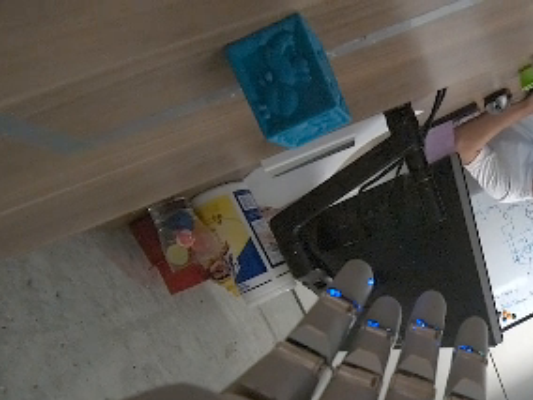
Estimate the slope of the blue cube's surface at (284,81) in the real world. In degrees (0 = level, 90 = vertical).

89°

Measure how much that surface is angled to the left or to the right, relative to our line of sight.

17° left

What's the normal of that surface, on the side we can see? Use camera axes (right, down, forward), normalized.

[-0.34, 0.00, -0.94]

